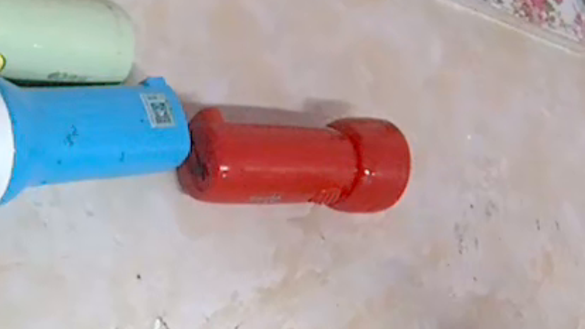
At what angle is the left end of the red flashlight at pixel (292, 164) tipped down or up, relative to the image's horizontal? Up by 2 degrees
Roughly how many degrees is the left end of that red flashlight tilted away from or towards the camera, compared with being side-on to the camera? Towards by 42 degrees
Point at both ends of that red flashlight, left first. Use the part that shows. (180, 159) and (409, 169)
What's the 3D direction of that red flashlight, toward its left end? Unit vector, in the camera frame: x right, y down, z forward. x=-0.75, y=-0.04, z=-0.66
